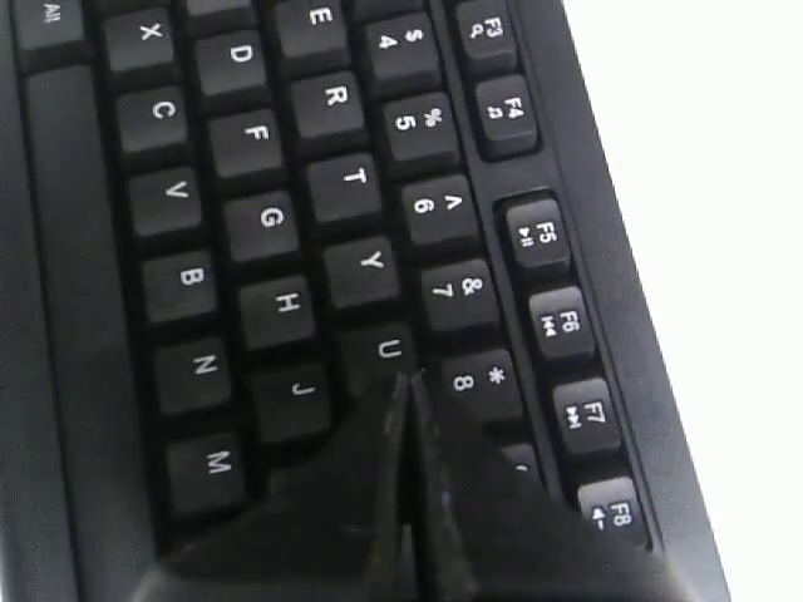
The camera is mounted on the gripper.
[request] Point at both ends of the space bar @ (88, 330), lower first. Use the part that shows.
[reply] (122, 599) and (55, 65)
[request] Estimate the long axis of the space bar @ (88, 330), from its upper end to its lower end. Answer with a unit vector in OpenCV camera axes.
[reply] x=0.20, y=0.97, z=-0.12
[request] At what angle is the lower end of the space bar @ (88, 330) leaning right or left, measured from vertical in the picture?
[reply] 7 degrees right
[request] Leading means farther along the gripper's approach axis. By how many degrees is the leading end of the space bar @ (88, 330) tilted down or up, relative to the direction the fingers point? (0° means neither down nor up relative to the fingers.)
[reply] 60 degrees up
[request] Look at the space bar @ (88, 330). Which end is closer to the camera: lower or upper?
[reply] The lower end
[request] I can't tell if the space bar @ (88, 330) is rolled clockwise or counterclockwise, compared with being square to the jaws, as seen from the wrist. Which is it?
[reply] Counterclockwise
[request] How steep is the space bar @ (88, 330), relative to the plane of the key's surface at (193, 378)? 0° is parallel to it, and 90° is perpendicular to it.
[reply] 0 degrees
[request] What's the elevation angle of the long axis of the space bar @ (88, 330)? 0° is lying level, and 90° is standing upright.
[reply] 0 degrees
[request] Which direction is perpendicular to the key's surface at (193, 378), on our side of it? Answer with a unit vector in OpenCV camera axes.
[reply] x=0.01, y=-0.12, z=-0.99
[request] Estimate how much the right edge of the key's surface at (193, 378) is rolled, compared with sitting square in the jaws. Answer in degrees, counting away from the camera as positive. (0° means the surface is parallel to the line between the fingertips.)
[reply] -1
